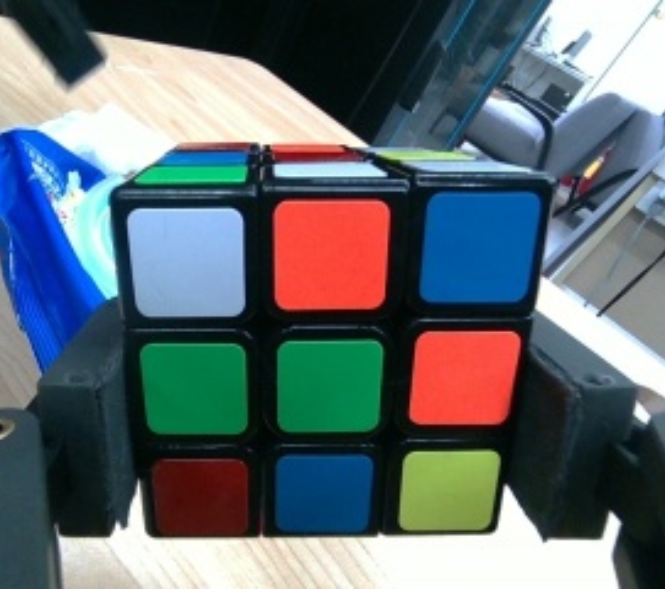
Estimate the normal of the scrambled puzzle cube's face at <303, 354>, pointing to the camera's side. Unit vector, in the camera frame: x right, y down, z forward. [0.12, 0.29, -0.95]
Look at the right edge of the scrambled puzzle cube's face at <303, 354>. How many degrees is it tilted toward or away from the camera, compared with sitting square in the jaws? 0°.
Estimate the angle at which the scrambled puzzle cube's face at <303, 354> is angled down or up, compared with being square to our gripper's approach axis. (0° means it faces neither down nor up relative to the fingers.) Up by 1°.
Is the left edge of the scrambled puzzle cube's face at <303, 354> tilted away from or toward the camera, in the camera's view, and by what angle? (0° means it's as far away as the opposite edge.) Toward by 4°.
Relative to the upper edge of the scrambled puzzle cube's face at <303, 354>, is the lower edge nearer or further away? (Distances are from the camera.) Further away.
